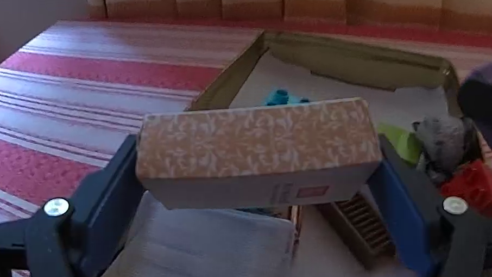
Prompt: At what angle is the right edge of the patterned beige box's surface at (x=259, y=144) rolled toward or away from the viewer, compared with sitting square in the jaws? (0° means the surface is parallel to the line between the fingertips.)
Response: 0°.

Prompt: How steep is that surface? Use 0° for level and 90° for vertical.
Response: 22°.

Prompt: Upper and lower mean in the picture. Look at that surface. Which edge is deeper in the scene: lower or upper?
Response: Upper.

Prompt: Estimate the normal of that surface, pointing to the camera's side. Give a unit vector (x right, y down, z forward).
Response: [0.00, -0.47, -0.88]

